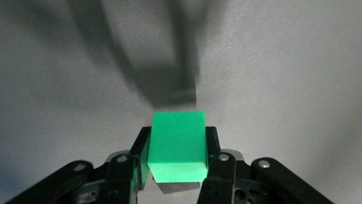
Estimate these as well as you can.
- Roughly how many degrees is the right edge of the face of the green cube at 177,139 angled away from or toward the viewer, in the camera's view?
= 8 degrees toward.
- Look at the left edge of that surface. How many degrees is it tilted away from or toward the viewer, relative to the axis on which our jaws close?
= 3 degrees away.
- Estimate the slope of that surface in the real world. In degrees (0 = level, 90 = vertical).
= 86 degrees.
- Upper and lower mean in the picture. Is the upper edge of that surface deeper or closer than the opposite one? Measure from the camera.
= Deeper.
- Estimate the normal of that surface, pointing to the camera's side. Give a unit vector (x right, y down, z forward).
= x=-0.11, y=-0.58, z=-0.81
